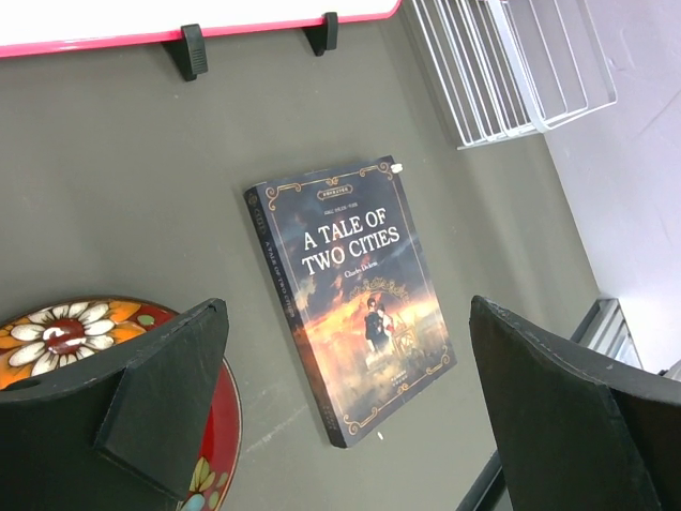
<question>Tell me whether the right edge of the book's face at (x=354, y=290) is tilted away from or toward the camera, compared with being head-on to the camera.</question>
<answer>away</answer>
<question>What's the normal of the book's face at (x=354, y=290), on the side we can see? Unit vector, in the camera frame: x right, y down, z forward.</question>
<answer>[0.59, -0.16, -0.79]</answer>
